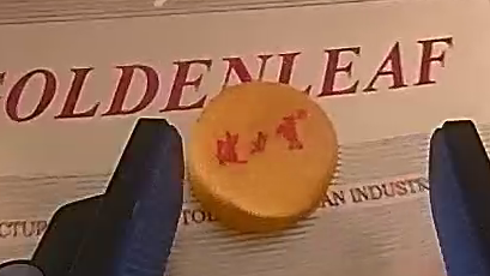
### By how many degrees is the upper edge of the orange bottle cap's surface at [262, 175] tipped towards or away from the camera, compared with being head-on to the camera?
Away by 19°.

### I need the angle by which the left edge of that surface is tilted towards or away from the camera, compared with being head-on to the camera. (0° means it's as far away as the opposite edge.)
Towards by 8°.

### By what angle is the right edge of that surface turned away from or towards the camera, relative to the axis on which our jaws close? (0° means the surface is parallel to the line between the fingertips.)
Away by 10°.

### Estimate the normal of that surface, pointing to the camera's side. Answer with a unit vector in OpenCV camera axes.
[0.10, -0.37, -0.92]

